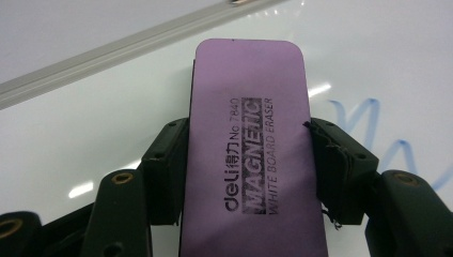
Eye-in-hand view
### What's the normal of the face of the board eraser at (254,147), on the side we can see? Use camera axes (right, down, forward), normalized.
(0.04, -0.36, -0.93)

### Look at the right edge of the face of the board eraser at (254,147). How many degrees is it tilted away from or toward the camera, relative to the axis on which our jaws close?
2° away from the camera

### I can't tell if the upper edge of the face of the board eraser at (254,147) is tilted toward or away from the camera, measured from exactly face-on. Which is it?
away from the camera

